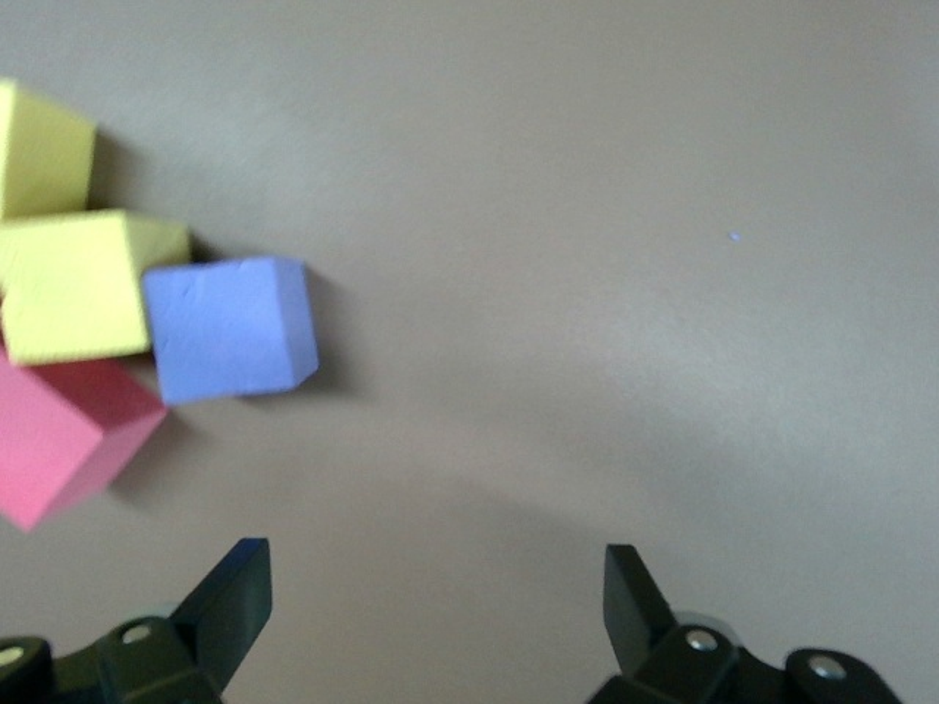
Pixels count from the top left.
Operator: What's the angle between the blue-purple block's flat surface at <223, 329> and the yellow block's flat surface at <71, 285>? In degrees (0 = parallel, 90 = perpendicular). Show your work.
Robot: Normal (right, down, forward): (0.07, 0.11, -0.99)
Other normal: (0.06, 0.10, -0.99)
Result: 1°
